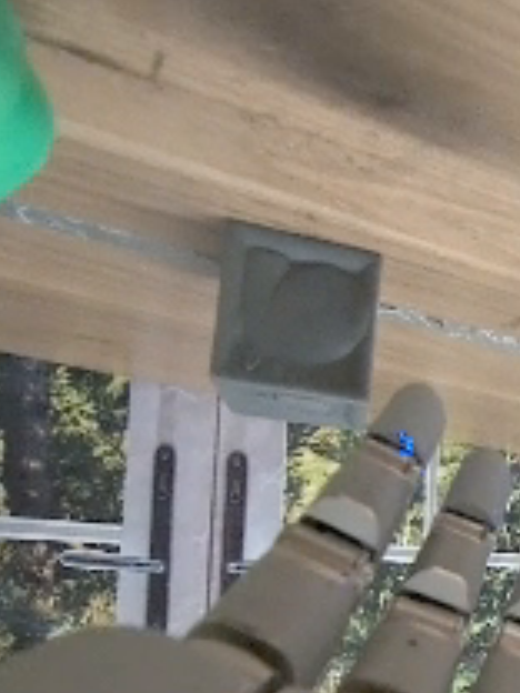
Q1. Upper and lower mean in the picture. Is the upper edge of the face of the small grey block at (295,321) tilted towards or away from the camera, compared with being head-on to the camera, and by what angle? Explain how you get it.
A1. Normal (right, down, forward): [-0.01, -0.32, -0.95]
Result: away by 21°

